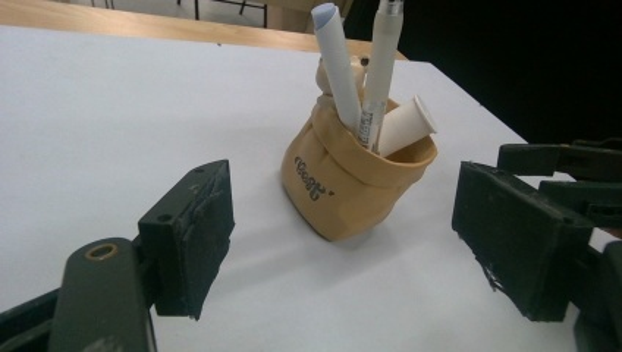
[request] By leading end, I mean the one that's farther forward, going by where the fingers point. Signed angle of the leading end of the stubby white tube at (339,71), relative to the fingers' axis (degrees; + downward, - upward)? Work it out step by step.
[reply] Ends: lower (354,132); upper (322,4)
Axis, upper to lower (right, down, forward): (0.29, 0.65, 0.70)
Fingers: (0.00, -0.30, 0.95)
Result: 61
